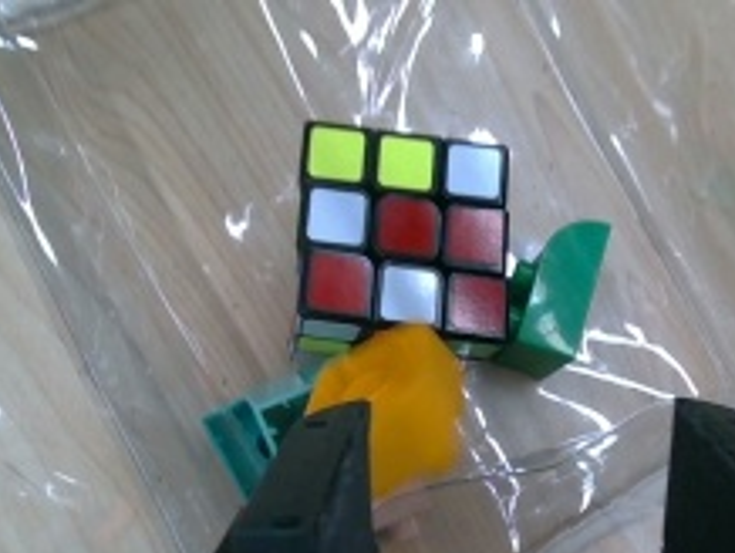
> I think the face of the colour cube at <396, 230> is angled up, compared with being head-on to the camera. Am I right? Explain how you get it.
Normal (right, down, forward): x=0.05, y=-0.31, z=-0.95
Result: Yep.
